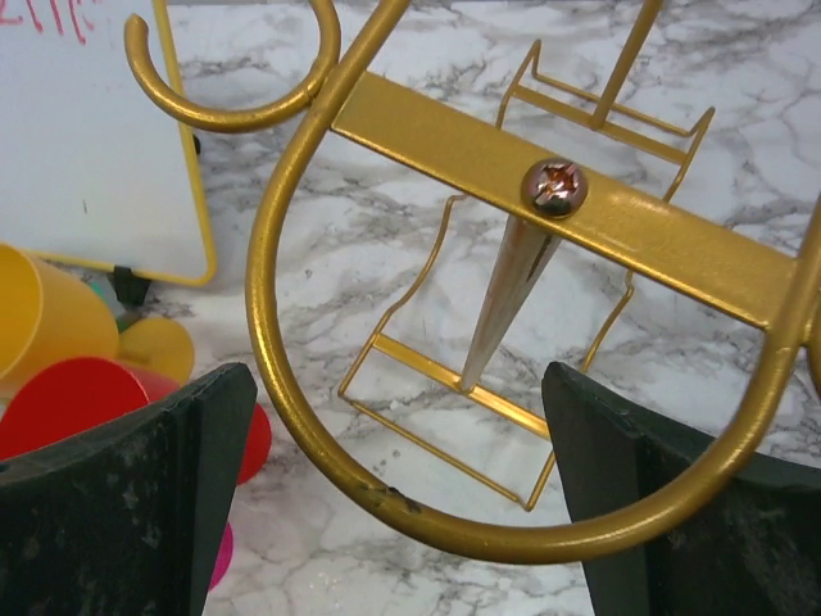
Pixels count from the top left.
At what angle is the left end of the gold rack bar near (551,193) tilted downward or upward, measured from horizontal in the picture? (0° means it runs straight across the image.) up by 25°
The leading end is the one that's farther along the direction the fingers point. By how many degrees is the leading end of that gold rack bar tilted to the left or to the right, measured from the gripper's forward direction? left by 62°
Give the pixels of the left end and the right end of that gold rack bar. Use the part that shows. (342,96) and (784,304)
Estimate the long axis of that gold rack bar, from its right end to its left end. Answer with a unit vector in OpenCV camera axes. x=-0.87, y=-0.46, z=0.16
